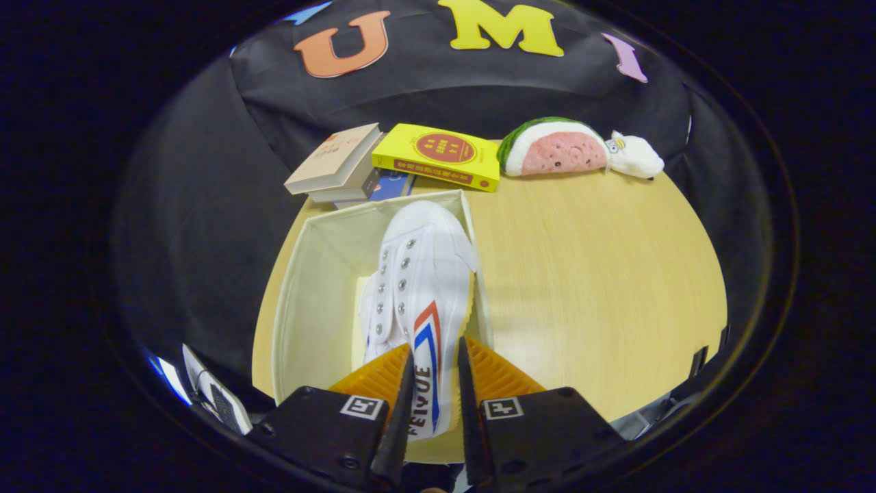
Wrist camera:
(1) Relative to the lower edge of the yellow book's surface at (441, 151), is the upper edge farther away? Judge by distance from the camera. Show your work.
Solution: Normal (right, down, forward): [0.14, -0.43, -0.89]
Result: yes
